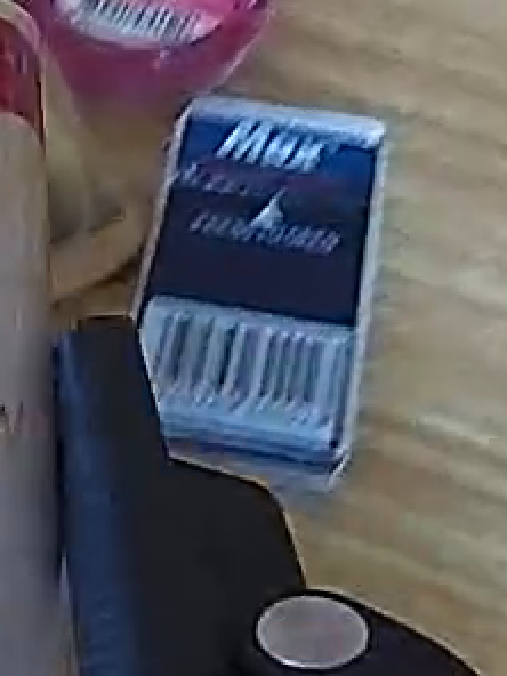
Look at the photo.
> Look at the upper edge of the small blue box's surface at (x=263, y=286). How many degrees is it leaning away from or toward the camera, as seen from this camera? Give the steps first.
Normal (right, down, forward): (0.10, -0.52, -0.85)
Result: 33 degrees away
